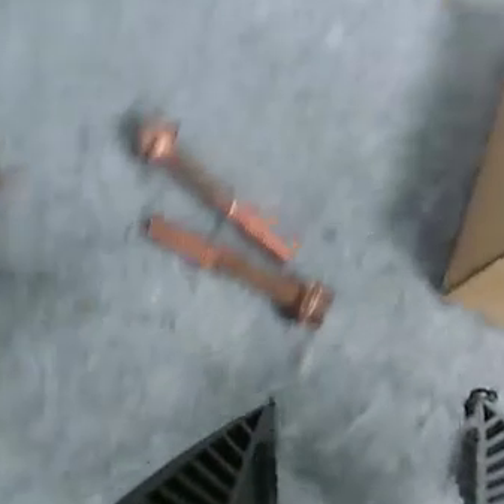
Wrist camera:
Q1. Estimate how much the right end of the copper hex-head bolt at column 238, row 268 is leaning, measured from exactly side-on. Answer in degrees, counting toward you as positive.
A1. 3

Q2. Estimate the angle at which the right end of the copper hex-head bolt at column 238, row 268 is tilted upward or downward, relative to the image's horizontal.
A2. Down by 26 degrees

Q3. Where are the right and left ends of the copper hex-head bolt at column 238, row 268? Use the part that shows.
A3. column 327, row 311 and column 145, row 223

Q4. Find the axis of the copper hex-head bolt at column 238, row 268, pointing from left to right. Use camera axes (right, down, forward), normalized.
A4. x=0.90, y=0.43, z=-0.05

